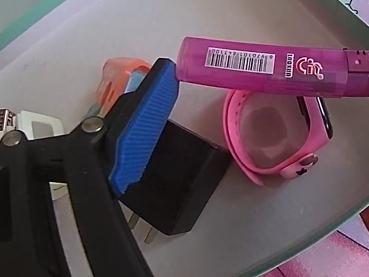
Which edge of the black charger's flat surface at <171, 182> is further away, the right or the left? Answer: Left.
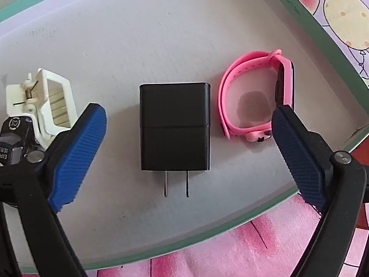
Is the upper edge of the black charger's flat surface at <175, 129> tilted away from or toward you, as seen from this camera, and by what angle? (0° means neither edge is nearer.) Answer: 8° away.
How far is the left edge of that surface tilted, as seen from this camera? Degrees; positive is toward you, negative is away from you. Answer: -9
